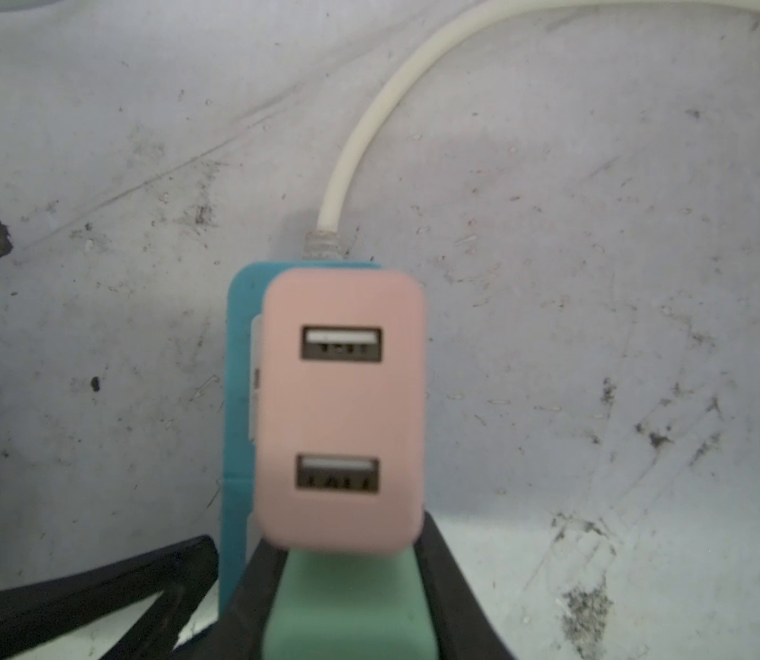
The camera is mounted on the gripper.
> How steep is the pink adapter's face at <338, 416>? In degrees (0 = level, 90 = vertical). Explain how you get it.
Normal (right, down, forward): [0.02, -0.04, -1.00]
Up: [0.03, -0.04, -1.00]
Result: 1°
